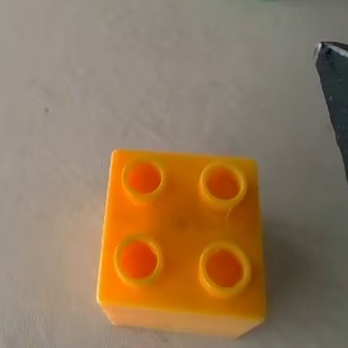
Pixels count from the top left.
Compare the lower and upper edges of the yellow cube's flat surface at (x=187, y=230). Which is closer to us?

Lower

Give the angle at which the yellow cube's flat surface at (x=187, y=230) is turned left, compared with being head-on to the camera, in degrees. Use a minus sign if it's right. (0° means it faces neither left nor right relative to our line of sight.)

0

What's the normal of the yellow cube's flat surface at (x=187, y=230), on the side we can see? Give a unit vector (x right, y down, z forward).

x=-0.02, y=-0.28, z=-0.96

